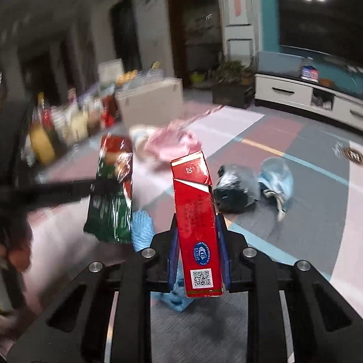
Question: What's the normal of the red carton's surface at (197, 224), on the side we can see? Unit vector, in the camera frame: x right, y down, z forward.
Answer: x=-0.23, y=-0.24, z=-0.94

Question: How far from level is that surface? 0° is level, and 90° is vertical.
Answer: 35 degrees

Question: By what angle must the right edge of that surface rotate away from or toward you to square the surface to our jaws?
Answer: turn it away from me by 8 degrees

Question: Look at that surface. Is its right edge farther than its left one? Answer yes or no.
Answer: no

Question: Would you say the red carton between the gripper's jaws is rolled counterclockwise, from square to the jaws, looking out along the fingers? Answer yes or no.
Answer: yes

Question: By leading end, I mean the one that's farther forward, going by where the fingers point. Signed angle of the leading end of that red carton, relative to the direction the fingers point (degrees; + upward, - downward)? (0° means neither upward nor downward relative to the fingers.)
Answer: 58

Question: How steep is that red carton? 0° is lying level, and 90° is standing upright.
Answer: 35 degrees

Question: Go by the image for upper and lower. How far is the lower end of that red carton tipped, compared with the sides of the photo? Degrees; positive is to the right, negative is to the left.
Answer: 7

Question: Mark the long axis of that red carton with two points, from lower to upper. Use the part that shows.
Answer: (205, 297) and (188, 152)

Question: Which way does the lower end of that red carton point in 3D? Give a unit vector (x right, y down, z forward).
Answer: x=0.09, y=0.96, z=-0.26

